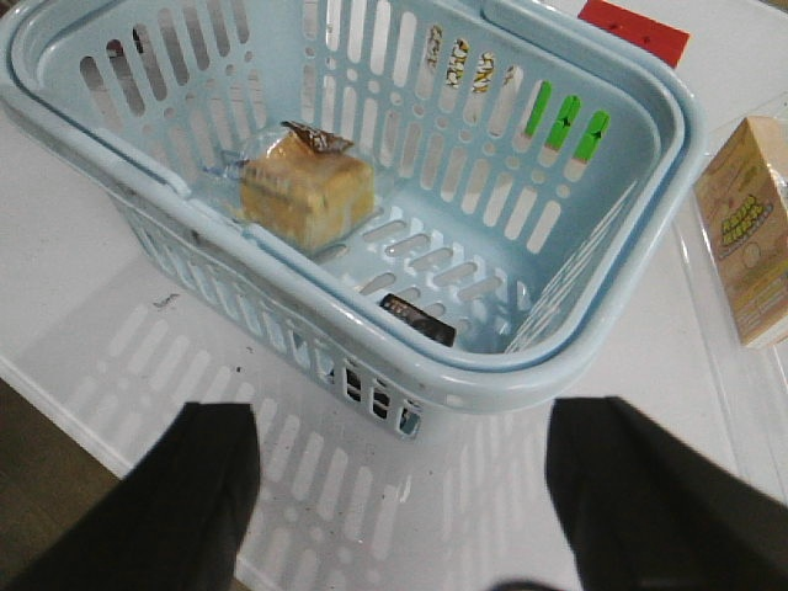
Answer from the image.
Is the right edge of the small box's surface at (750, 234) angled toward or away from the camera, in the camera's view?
toward
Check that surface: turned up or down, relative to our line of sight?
up
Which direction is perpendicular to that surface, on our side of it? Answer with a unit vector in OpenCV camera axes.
[-0.99, -0.08, -0.09]
